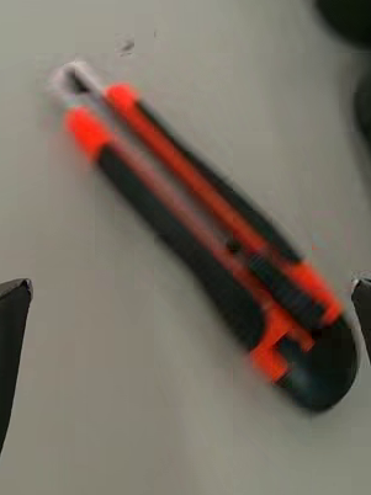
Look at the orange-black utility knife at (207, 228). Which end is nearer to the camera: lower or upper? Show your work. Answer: Ends: upper (61, 68); lower (353, 389)
Axis, lower to upper (right, down, forward): [-0.66, -0.74, 0.16]
Result: lower
